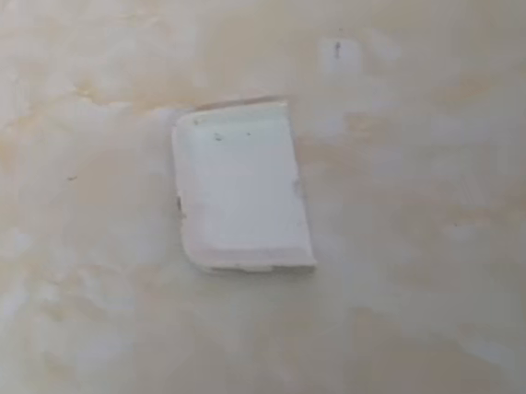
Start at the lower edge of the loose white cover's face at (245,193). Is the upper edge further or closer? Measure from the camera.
Further

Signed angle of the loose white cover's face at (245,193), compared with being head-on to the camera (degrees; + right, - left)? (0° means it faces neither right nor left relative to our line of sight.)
0

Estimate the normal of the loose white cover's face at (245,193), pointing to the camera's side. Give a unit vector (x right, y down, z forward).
[0.01, -0.40, -0.92]

